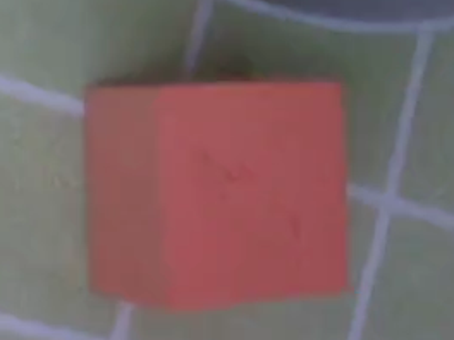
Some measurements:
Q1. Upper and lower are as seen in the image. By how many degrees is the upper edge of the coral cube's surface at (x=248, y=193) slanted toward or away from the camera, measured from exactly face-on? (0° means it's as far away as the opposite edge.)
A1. Toward by 3 degrees

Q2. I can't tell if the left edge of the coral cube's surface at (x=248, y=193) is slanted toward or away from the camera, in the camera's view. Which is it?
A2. Toward

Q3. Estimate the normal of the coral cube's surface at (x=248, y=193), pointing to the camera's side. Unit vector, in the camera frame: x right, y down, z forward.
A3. [0.44, 0.03, -0.90]

